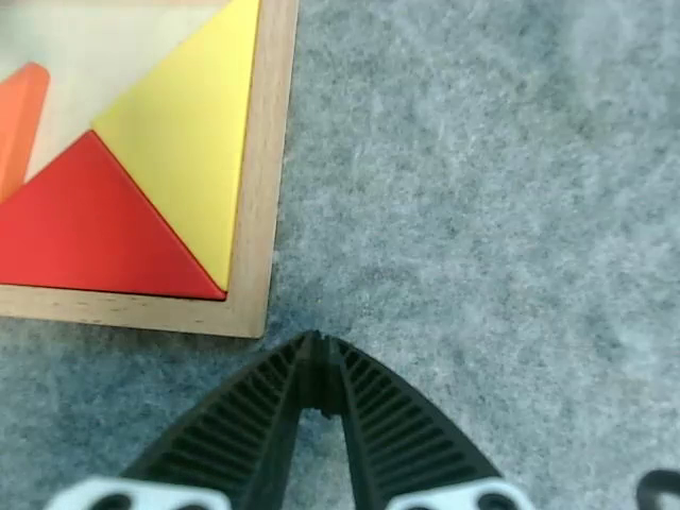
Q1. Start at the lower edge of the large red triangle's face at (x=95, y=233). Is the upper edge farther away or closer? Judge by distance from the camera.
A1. farther away

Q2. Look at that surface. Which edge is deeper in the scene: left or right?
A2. left

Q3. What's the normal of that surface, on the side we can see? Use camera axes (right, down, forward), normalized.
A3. x=-0.13, y=-0.14, z=-0.98

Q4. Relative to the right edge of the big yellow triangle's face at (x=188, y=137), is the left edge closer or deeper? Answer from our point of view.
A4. deeper

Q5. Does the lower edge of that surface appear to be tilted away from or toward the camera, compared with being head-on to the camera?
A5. toward

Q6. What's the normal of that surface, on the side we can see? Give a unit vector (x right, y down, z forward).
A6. x=-0.10, y=-0.15, z=-0.98

